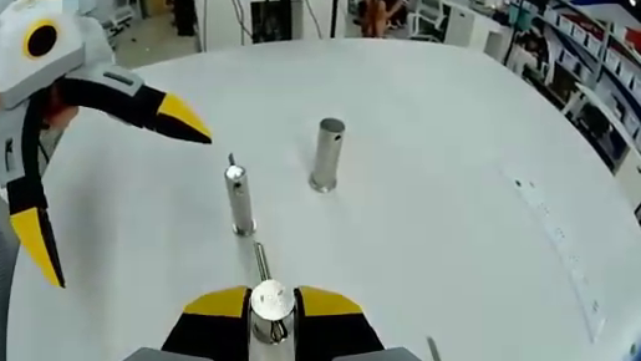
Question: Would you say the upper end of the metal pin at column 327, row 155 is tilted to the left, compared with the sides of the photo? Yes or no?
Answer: no

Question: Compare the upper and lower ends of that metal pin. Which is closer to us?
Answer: upper

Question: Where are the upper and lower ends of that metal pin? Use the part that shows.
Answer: column 333, row 118 and column 321, row 192

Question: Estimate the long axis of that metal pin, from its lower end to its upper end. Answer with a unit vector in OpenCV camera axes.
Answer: [0.12, -0.69, -0.71]

